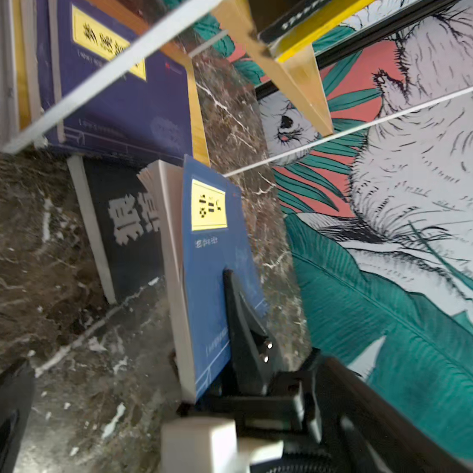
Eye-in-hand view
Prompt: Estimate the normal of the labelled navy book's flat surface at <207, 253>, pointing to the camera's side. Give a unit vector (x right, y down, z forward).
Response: x=0.95, y=-0.09, z=-0.30

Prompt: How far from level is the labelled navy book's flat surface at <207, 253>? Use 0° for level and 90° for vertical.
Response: 10°

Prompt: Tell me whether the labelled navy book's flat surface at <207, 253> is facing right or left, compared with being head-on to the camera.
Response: right

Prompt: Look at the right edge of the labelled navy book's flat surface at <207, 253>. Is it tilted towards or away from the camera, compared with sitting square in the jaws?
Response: away

